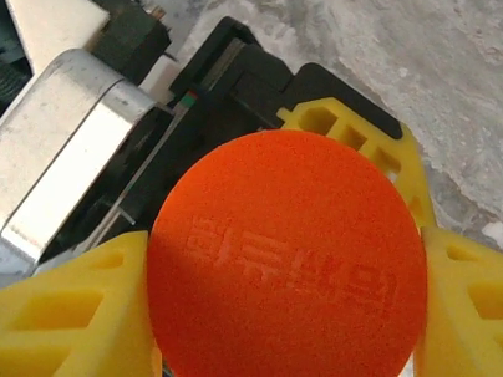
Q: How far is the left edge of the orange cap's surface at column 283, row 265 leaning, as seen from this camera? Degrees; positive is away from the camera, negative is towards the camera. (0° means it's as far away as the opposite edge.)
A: 4
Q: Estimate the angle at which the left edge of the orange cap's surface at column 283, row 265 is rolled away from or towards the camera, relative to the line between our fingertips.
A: away by 4 deg
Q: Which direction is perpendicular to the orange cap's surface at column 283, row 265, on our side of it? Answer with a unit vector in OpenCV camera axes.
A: (-0.13, 0.00, -0.99)
